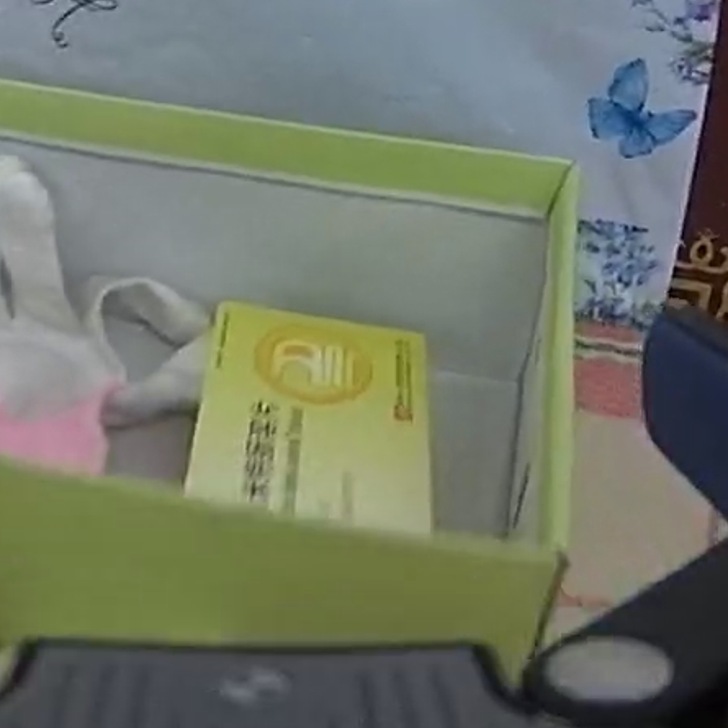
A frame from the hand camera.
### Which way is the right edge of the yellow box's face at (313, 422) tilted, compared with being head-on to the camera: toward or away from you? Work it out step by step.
Normal (right, down, forward): x=0.18, y=-0.75, z=-0.63
Result: Away.

